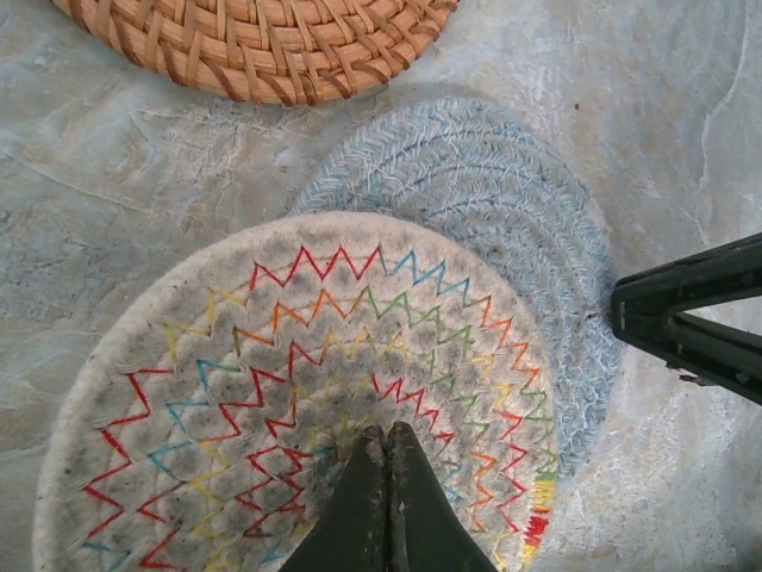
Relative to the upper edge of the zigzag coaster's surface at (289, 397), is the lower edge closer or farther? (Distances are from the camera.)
Farther.

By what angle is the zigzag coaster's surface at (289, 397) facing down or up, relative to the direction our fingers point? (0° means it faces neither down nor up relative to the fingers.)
21 deg up.

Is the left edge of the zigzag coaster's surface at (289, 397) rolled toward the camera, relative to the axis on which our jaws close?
Yes.

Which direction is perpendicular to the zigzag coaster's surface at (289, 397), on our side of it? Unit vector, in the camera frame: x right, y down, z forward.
[0.30, 0.11, -0.95]

